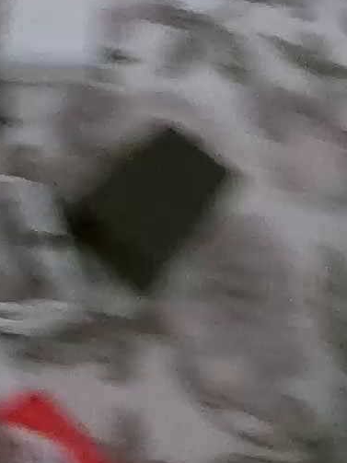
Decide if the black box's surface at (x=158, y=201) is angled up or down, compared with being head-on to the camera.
up
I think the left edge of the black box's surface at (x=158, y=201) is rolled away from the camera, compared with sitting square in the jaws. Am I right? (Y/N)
N
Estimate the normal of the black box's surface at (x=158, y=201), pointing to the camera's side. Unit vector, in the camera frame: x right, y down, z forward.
x=0.22, y=-0.40, z=-0.89
